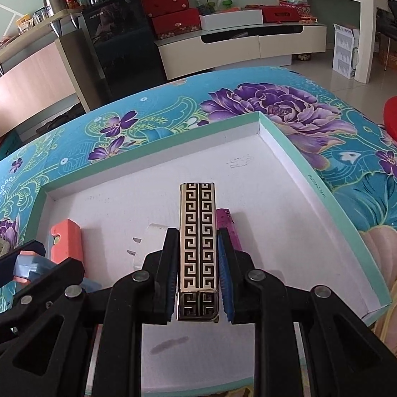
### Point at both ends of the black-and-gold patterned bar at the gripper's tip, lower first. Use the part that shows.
(196,320) and (200,182)

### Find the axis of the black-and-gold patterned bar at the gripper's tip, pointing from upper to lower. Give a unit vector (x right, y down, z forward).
(-0.02, 0.85, -0.53)

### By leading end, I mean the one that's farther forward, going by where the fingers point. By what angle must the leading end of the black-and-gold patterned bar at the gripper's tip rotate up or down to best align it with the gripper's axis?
Turn it 38° down

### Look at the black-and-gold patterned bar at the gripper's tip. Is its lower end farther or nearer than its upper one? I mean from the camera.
Nearer

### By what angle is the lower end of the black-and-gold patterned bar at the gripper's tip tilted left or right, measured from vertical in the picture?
1° left

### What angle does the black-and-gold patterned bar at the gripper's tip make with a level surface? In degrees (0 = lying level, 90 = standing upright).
3°

